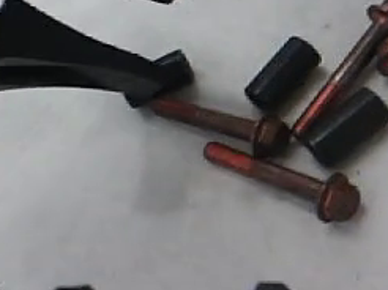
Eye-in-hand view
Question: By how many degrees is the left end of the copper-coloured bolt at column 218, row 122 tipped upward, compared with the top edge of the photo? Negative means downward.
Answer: 17

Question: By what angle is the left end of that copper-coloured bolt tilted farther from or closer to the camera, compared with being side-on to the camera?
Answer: farther by 39°

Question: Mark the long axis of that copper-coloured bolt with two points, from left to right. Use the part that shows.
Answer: column 149, row 101 and column 288, row 144

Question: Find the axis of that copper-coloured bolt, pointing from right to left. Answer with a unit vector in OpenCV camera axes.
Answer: [-0.73, -0.25, 0.64]

